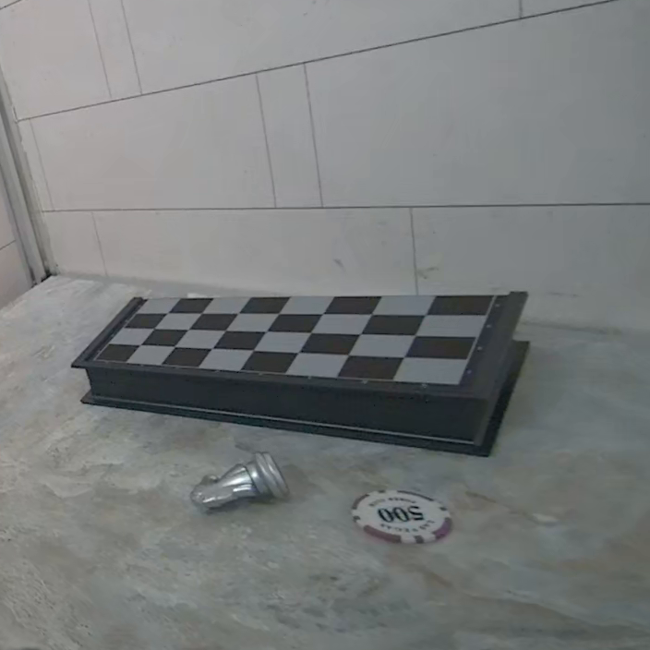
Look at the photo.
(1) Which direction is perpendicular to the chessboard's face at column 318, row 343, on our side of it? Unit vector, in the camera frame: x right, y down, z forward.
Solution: (-0.11, -0.86, -0.49)
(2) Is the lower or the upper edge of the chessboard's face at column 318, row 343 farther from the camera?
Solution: the upper edge
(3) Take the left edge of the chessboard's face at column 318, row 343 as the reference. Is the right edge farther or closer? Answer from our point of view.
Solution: closer
